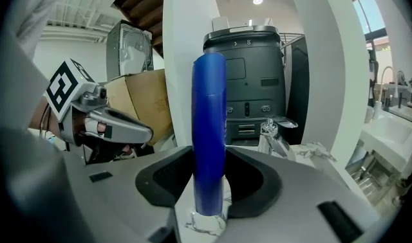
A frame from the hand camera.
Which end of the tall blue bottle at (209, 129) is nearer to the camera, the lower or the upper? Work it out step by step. Ends: upper (209, 52); lower (209, 215)
Axis, lower to upper (right, down, forward): (-0.01, -0.98, -0.22)
Result: Upper
